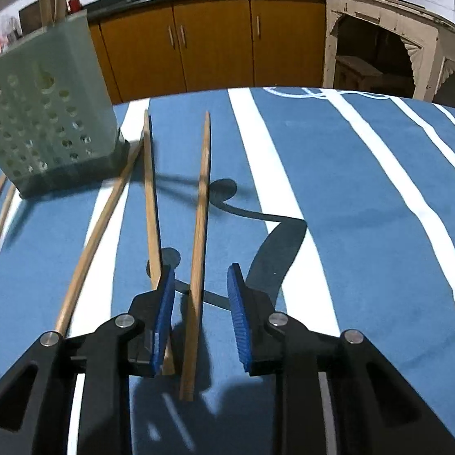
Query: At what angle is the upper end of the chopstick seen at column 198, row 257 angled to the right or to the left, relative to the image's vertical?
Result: Right by 4 deg.
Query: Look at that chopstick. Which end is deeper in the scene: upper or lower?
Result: Upper.
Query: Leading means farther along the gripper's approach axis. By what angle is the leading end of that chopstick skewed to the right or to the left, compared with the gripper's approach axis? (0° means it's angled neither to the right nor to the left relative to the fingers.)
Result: Right by 4 deg.
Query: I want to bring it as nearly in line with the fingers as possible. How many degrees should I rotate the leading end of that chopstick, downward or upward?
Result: Turn it down by 35 deg.
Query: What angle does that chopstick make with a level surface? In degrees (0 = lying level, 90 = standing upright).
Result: 0 deg.
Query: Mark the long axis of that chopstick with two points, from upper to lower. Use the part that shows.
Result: column 209, row 112 and column 187, row 400
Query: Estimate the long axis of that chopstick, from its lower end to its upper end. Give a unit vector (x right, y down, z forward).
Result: [0.00, -0.81, 0.59]
